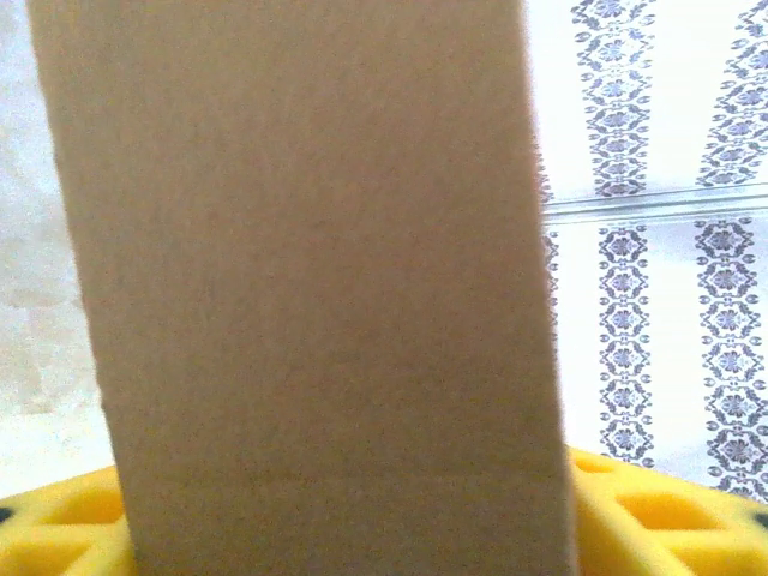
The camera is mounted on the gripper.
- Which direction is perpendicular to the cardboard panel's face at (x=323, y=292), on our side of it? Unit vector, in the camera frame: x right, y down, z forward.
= [-0.04, 0.13, -0.99]
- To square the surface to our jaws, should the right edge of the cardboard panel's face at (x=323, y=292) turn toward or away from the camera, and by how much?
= turn it away from the camera by 3°
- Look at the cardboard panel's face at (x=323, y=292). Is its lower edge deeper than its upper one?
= yes
